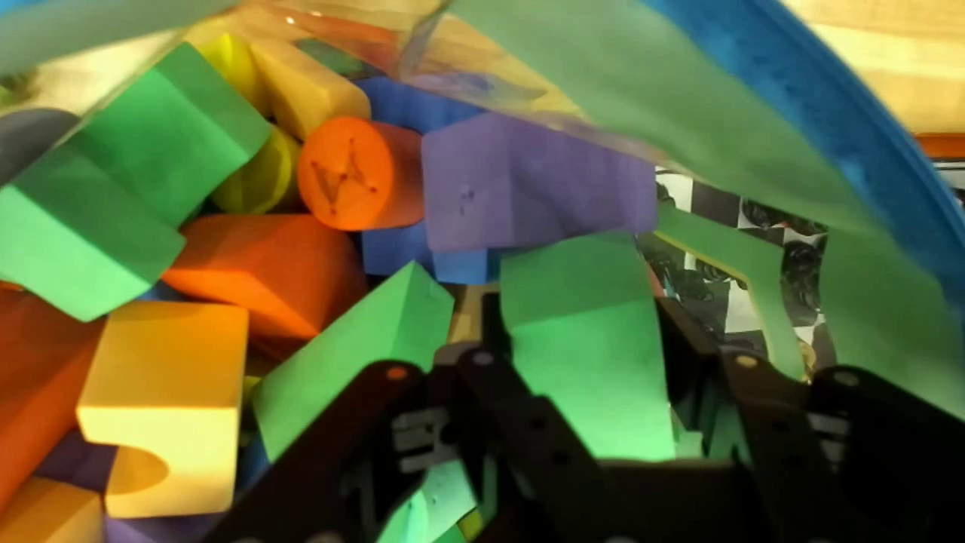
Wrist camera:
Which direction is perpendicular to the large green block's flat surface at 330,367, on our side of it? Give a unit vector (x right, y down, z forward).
(-0.44, -0.46, -0.77)
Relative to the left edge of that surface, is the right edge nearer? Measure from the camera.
Yes.
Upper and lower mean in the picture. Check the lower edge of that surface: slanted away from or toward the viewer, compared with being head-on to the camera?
Toward.
